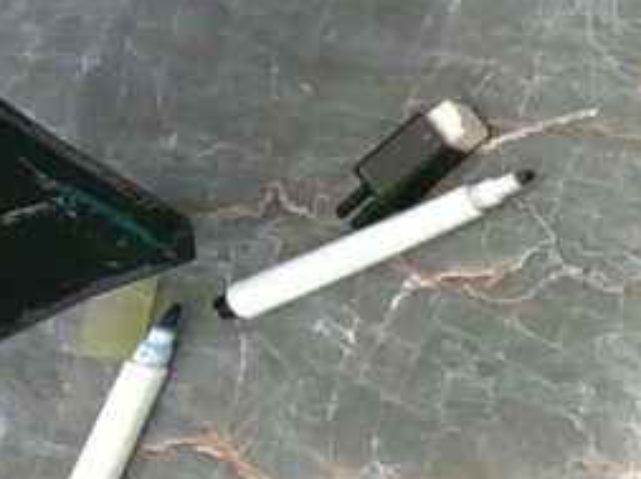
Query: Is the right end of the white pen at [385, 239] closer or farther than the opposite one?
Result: closer
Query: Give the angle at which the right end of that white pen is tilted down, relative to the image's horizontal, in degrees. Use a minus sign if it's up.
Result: -24
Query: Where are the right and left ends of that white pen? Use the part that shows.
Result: [533, 174] and [217, 313]
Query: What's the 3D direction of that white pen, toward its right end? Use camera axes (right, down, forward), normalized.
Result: x=0.78, y=-0.40, z=-0.48
